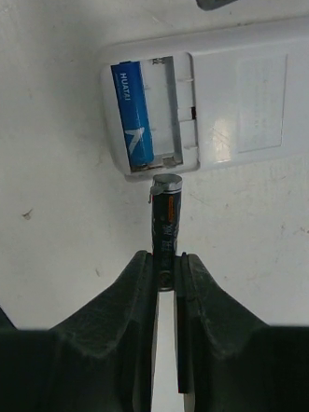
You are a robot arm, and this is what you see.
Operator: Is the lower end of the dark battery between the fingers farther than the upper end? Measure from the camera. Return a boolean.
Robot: True
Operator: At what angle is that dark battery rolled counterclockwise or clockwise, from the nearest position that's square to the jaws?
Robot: Clockwise by 2 degrees.
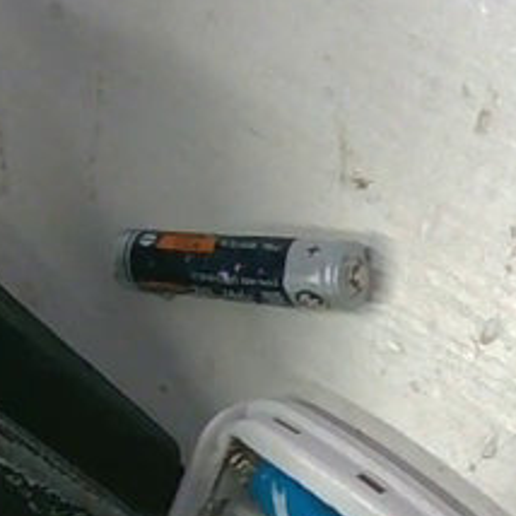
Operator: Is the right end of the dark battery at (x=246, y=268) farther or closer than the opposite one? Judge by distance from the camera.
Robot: Closer.
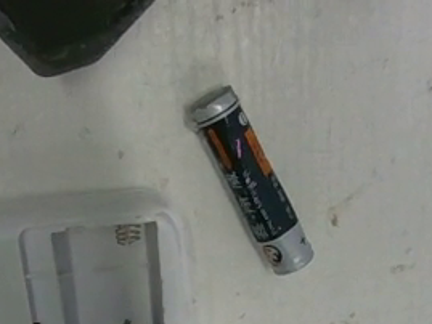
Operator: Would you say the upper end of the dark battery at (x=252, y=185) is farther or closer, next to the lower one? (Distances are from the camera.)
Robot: Closer.
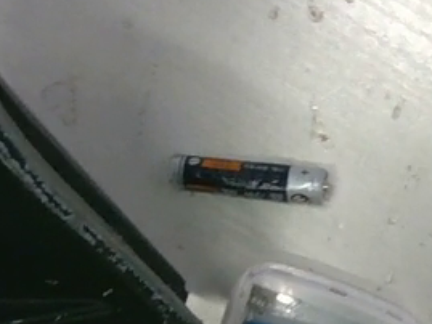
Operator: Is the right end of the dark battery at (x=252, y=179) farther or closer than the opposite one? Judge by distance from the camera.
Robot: Closer.
